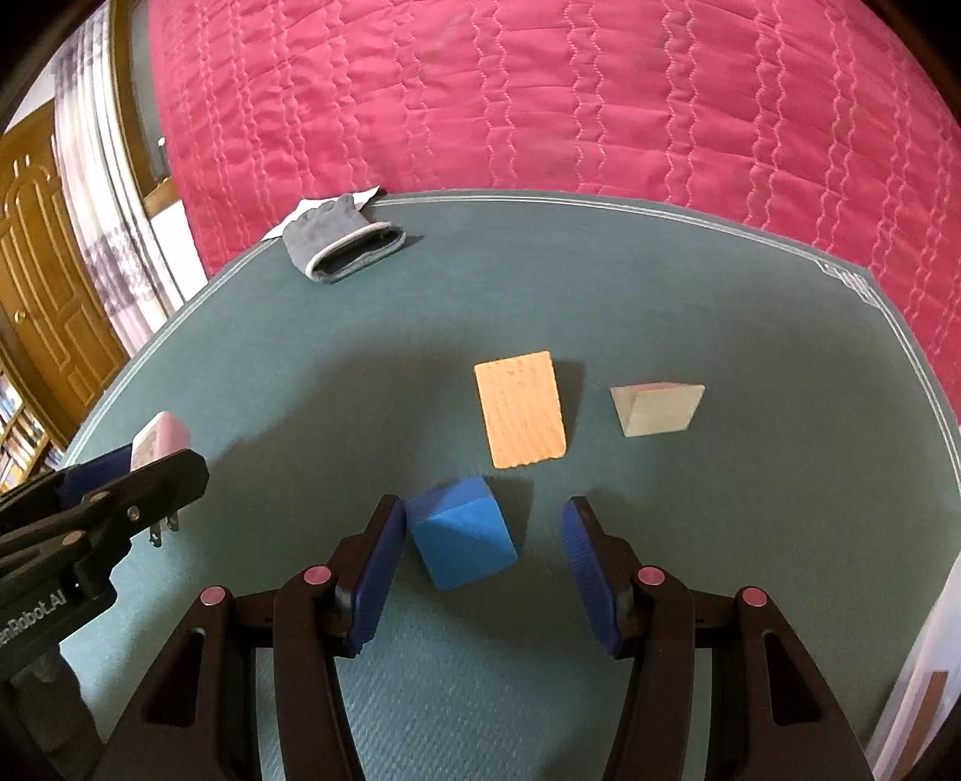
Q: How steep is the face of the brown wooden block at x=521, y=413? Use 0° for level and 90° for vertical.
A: 48 degrees
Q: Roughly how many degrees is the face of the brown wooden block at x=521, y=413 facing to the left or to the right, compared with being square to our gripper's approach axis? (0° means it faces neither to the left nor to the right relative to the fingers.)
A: left by 1 degree
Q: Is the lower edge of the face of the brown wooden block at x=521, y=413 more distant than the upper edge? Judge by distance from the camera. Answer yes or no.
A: yes
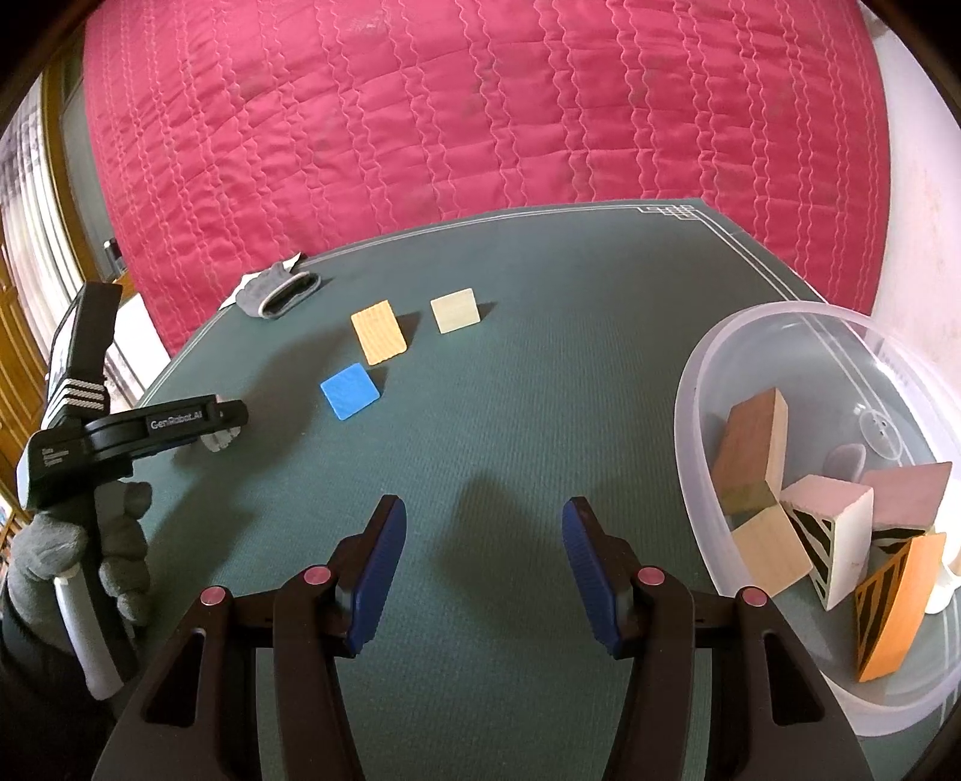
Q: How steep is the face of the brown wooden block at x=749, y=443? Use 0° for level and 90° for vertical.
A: 47 degrees
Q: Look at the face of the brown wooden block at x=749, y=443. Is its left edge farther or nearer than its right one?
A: farther
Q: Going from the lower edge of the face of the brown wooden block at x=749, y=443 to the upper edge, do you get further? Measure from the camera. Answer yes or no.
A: yes
